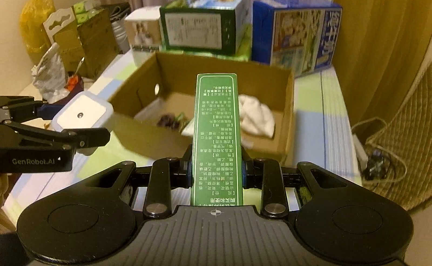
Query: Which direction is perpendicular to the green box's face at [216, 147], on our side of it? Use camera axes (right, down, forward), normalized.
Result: x=-0.03, y=-0.41, z=-0.91
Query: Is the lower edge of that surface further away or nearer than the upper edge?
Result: Nearer
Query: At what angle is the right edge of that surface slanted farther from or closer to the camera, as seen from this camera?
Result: Closer by 2 degrees
